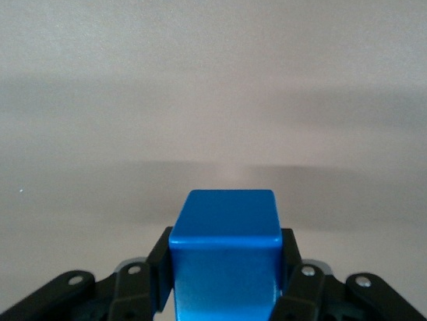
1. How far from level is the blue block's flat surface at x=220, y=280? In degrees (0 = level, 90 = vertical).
6 deg.
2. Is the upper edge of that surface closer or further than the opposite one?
Closer.
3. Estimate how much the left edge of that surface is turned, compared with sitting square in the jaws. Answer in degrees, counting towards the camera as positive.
5
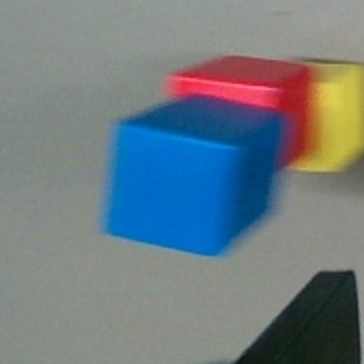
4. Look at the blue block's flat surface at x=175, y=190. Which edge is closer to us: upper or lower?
Upper.
